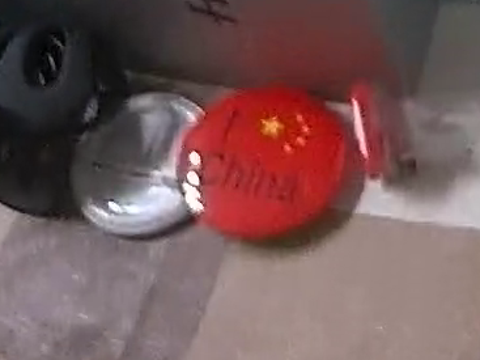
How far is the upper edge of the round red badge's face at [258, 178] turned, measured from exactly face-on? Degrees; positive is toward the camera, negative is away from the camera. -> -26
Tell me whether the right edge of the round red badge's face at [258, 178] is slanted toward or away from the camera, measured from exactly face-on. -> toward the camera
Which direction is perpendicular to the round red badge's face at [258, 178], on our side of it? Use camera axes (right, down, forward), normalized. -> x=-0.27, y=-0.42, z=-0.87
